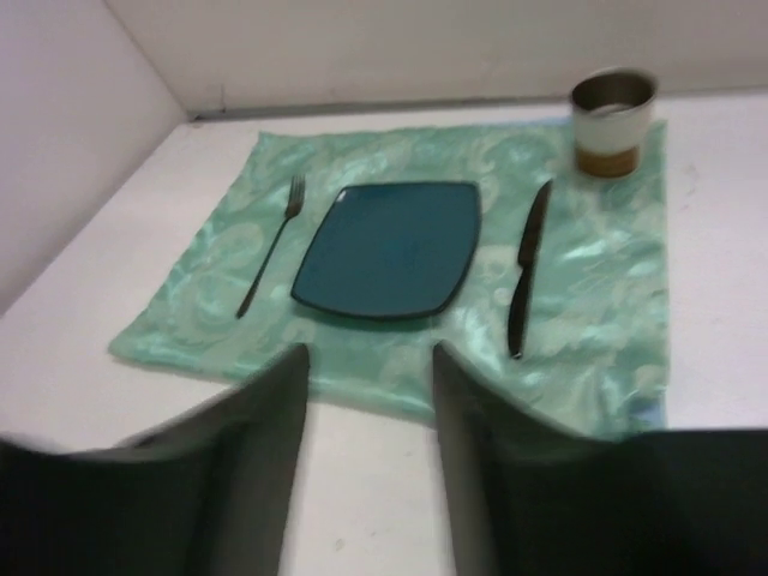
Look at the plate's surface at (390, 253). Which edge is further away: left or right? Left
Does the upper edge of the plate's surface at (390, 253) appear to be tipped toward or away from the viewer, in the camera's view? Away
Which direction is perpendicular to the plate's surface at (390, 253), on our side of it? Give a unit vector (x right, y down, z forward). (-0.31, -0.59, -0.75)
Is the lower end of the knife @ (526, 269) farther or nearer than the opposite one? Nearer
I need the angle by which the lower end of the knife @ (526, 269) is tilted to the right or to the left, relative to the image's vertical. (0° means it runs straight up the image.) Left by 10 degrees
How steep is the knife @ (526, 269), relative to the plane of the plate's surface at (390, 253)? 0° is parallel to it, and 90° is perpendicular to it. 1 degree
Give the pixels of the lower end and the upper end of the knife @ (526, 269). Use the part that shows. (511, 357) and (541, 179)
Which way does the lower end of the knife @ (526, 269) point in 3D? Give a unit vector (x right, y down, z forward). (-0.29, 0.80, -0.52)
